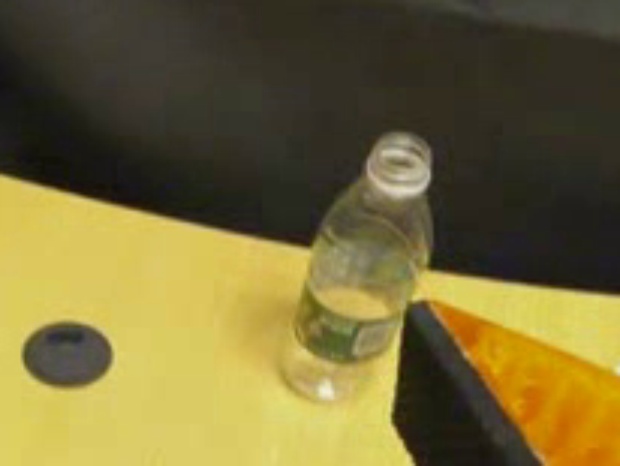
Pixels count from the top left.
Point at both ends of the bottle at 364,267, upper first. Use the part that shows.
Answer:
408,133 and 316,399
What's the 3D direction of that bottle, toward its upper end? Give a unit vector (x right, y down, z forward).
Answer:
[0.18, -0.76, -0.62]
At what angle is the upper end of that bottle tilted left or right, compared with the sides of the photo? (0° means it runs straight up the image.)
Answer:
19° right.
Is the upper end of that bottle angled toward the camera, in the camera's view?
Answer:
Yep.
